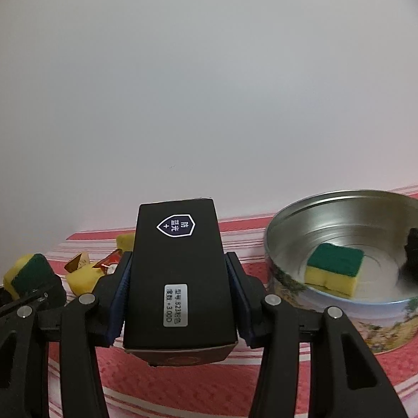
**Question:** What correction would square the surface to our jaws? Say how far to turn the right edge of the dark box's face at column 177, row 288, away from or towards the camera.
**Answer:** Turn it 6 degrees away from the camera.

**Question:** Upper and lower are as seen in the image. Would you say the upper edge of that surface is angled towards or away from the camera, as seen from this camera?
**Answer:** Away from the camera.

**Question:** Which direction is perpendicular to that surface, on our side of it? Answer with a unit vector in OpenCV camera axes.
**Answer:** [-0.01, -0.74, -0.67]

